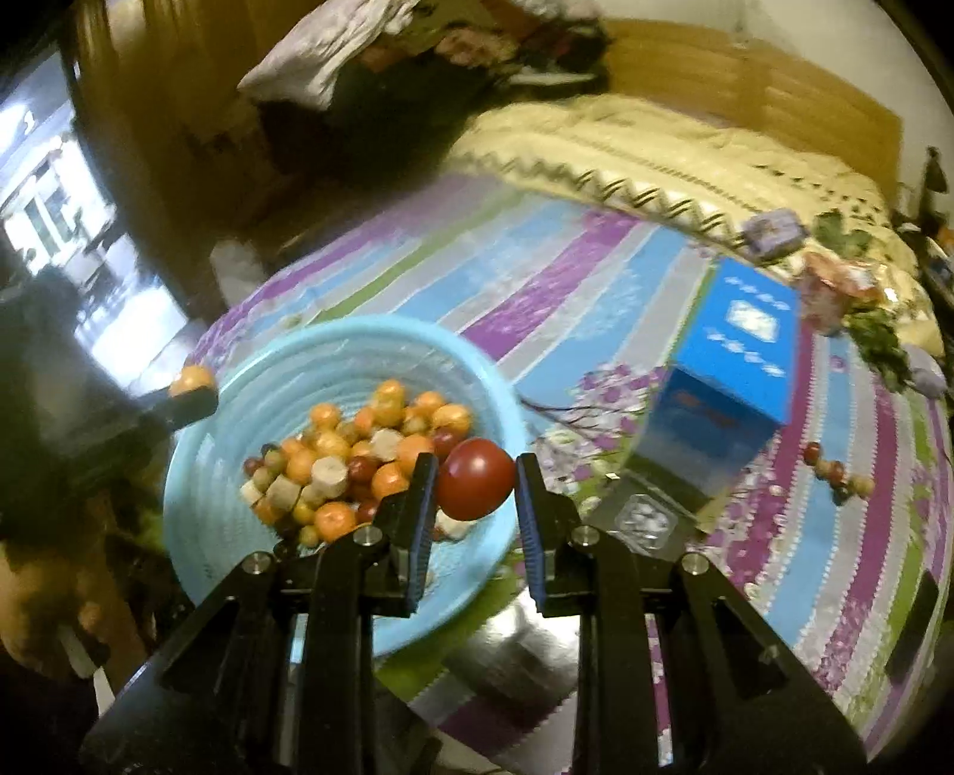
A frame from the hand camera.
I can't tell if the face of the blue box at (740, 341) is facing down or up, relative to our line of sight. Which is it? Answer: Up
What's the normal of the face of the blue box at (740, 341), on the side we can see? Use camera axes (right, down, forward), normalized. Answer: [-0.10, -0.63, -0.77]
